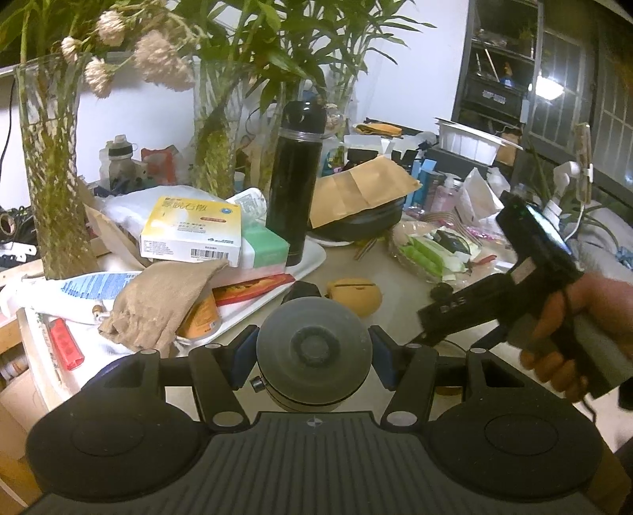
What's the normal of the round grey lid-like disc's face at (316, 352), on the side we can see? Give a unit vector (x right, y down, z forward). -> (0.04, -0.52, -0.85)
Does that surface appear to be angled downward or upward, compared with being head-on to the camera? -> up
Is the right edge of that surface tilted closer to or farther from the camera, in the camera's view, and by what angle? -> 3° farther
